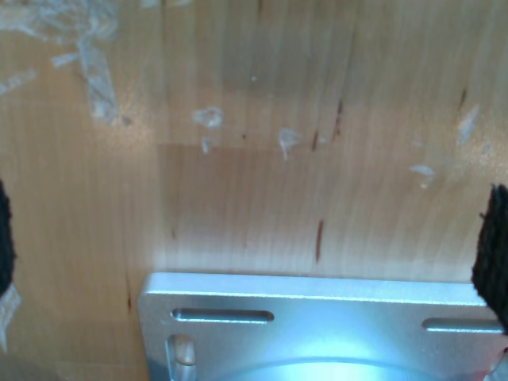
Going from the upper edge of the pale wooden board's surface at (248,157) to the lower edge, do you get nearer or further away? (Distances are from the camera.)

Further away

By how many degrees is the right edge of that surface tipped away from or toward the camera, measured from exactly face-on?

Toward by 4°

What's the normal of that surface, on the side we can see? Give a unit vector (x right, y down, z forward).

(-0.04, 0.58, -0.81)

